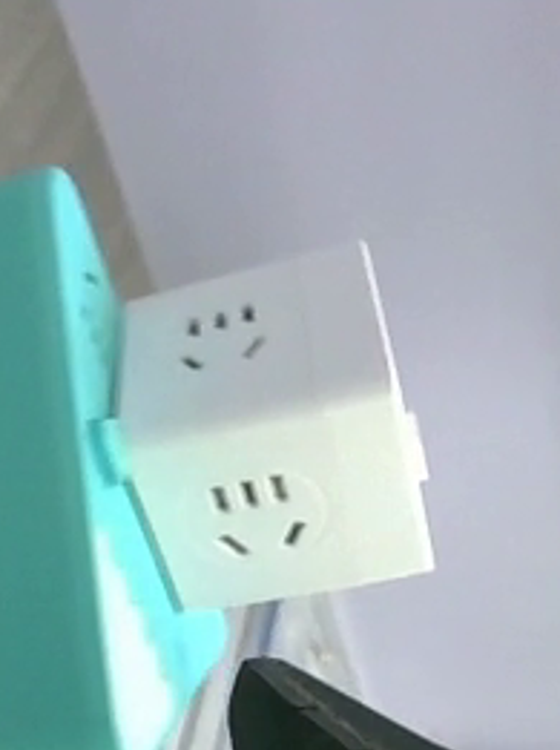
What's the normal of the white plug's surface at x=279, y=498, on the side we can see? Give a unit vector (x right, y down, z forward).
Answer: (0.07, 0.56, -0.82)
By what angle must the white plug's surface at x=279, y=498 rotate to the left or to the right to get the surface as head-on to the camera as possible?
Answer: turn it left by 4 degrees
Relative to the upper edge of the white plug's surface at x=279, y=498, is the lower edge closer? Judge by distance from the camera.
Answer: no
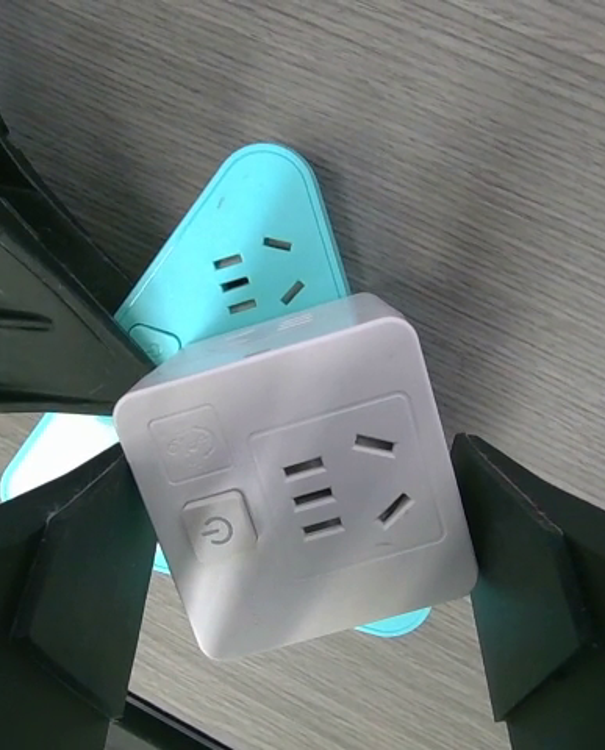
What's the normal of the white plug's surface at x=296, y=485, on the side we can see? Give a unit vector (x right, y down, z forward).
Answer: (-0.03, 0.24, -0.97)
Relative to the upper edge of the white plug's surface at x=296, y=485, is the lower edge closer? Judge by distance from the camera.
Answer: no
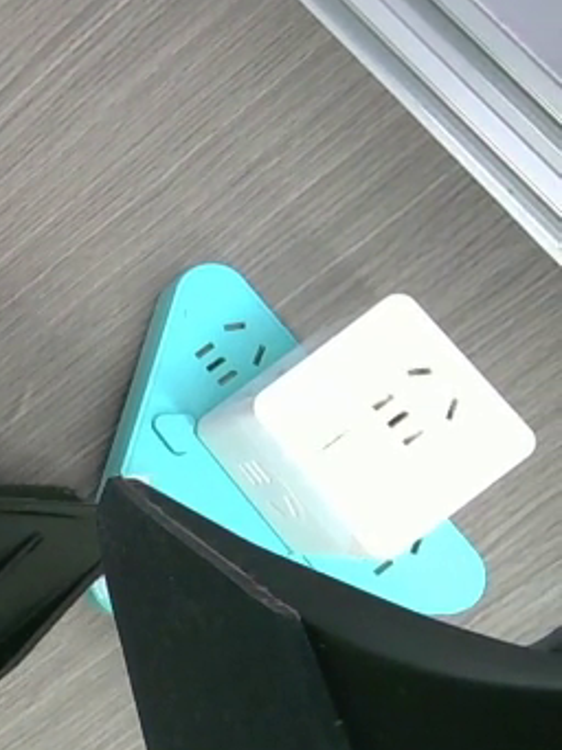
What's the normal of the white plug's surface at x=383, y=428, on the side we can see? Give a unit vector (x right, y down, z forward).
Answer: (0.33, -0.17, -0.93)
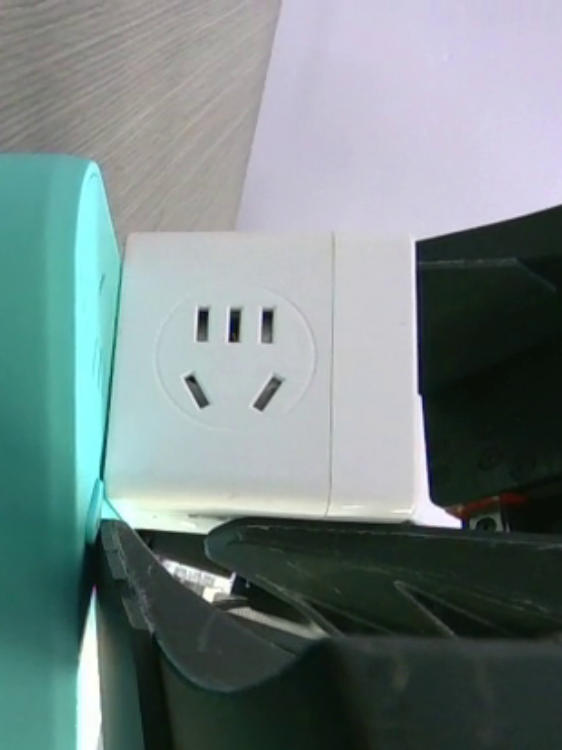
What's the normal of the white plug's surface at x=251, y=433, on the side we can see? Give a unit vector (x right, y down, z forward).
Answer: (0.12, -0.33, -0.94)
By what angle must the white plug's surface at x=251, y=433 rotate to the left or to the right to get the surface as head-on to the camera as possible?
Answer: turn it left by 5 degrees
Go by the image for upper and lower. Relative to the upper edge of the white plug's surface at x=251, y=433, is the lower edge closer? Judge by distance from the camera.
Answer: yes
